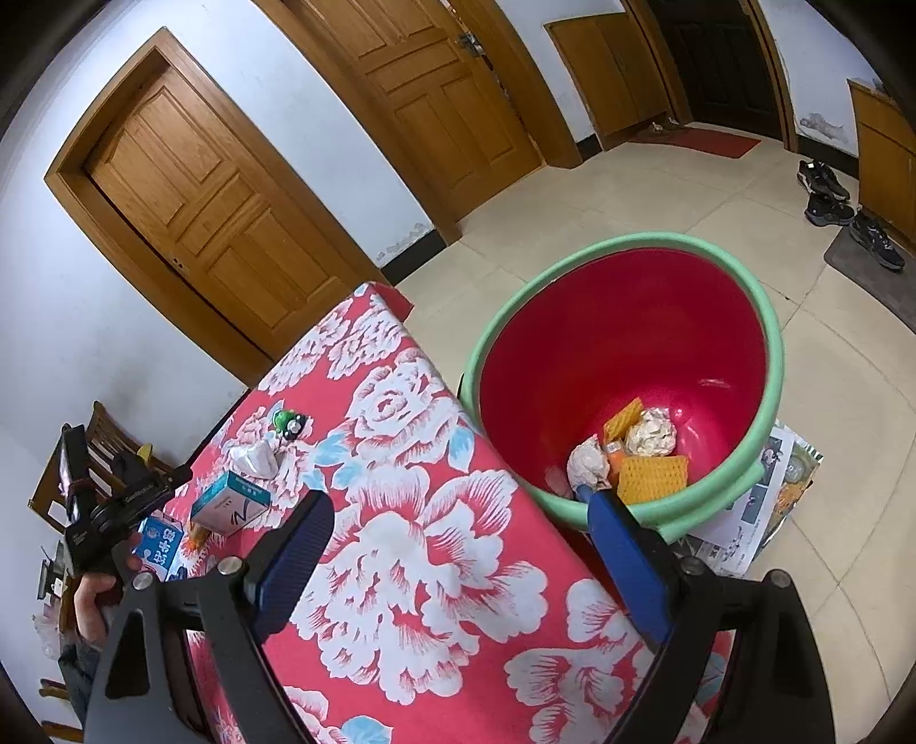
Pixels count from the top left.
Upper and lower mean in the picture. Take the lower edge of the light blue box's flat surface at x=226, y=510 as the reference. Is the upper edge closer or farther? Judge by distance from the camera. Closer
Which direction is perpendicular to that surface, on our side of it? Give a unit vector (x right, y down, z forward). (0.27, 0.58, -0.77)
